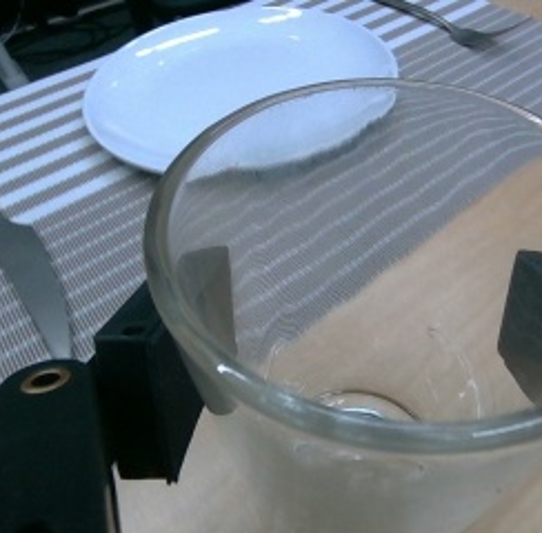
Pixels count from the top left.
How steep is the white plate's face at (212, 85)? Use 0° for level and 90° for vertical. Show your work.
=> Normal (right, down, forward): [-0.10, -0.59, -0.80]
Up: [-0.13, -0.62, -0.77]
Result: 3°
